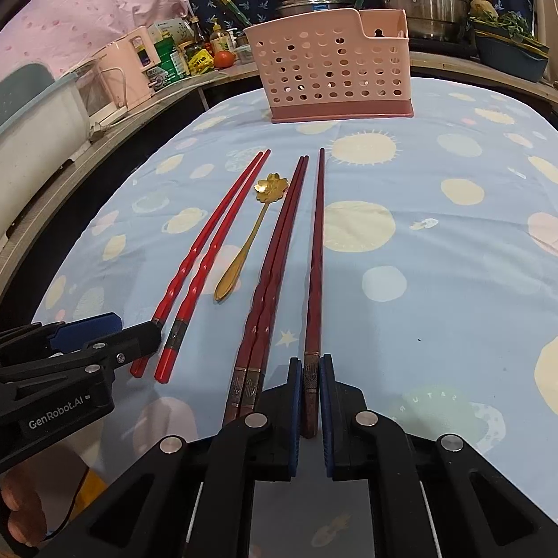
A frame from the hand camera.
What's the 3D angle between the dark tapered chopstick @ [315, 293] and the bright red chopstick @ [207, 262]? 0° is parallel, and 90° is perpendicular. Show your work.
Ends: lower [307, 438]; upper [322, 148]
Axis, upper to lower (right, down, forward): (-0.12, 0.80, -0.59)
Other ends: upper [269, 149]; lower [160, 382]
Other axis, lower to upper: (0.23, -0.81, 0.54)
Result: 7 degrees
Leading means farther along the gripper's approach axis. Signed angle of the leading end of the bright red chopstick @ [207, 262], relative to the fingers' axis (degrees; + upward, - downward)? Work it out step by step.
Ends: upper [269, 149]; lower [160, 382]
Axis, lower to upper (right, down, forward): (0.23, -0.81, 0.54)
Fingers: (0.11, -0.19, 0.98)
Result: 44
